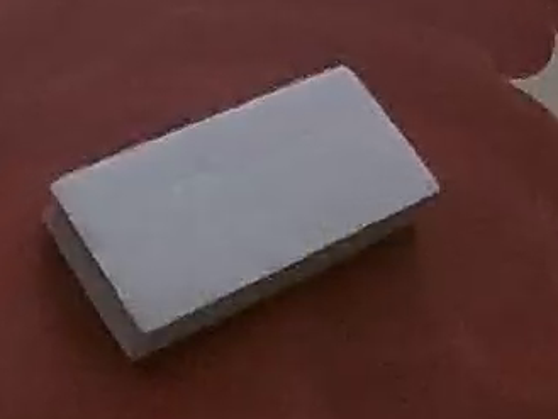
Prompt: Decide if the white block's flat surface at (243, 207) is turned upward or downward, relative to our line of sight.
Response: upward

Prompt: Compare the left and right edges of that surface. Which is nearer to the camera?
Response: the left edge

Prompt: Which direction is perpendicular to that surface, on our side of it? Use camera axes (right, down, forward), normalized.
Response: x=0.30, y=-0.50, z=-0.81

